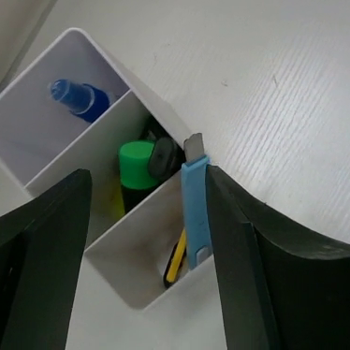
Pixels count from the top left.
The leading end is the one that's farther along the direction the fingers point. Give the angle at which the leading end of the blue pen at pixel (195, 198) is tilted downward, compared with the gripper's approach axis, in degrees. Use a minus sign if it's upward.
-73

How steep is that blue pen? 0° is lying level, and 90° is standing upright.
46 deg

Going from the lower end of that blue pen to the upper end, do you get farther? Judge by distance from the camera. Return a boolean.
False

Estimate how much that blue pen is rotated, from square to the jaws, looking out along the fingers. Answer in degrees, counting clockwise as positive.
-6

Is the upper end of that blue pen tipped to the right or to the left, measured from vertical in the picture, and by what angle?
5 deg to the left

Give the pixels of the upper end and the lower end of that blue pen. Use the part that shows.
(190, 133) and (201, 267)

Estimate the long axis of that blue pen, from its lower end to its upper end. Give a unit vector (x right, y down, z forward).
(-0.09, -0.76, -0.64)

